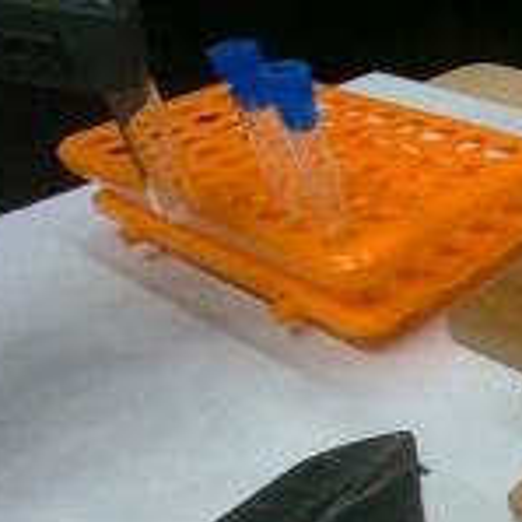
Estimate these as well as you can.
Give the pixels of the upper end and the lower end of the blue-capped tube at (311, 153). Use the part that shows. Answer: (281, 62) and (338, 236)
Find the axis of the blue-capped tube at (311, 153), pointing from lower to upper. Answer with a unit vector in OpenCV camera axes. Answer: (-0.27, -0.83, -0.49)
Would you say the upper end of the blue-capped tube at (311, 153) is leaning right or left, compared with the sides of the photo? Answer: left
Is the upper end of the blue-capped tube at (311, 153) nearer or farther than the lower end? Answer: nearer
